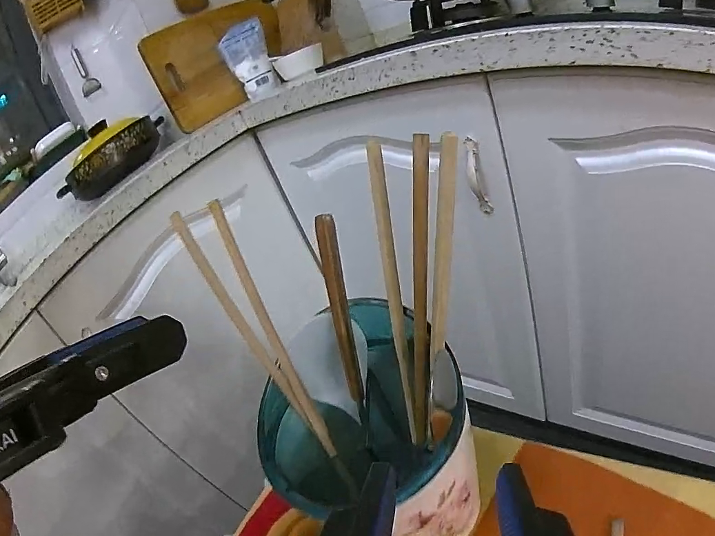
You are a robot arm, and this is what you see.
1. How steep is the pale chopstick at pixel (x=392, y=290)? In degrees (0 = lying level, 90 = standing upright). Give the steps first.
Ends: upper (x=373, y=139); lower (x=415, y=443)
Axis, lower to upper (right, down, forward): x=-0.16, y=-0.97, z=-0.19
Up: x=-0.38, y=-0.79, z=-0.48
Result: 67°
